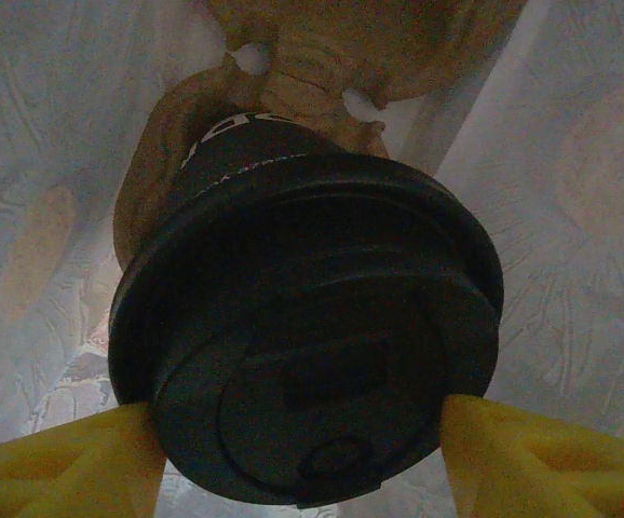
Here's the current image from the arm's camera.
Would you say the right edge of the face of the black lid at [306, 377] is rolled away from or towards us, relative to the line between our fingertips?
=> away from us
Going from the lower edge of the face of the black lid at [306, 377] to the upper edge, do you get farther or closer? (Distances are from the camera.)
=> closer
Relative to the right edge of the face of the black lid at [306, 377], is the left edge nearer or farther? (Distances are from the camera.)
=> nearer
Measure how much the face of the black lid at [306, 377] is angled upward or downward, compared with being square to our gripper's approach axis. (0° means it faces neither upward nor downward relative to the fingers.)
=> downward by 7 degrees
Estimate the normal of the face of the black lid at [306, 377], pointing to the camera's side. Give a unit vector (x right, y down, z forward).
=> [0.22, 0.52, -0.83]
